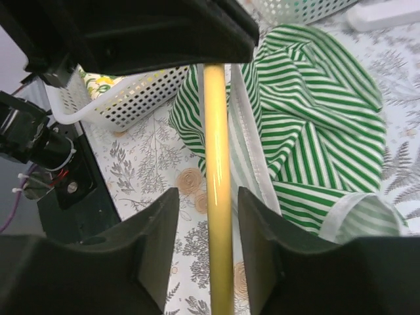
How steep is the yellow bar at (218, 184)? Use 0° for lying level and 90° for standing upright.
16 degrees

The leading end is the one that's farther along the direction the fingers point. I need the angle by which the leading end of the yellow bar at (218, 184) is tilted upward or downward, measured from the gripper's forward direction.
upward by 31 degrees

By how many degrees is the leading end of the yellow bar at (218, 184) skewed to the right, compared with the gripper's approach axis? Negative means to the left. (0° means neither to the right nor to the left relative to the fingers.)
-2

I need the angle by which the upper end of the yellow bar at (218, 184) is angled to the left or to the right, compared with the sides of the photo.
to the left by 2 degrees

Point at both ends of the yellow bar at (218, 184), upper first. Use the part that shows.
(215, 64) and (222, 314)

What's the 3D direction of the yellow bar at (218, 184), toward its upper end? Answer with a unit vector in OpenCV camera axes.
x=-0.03, y=-0.98, z=0.17

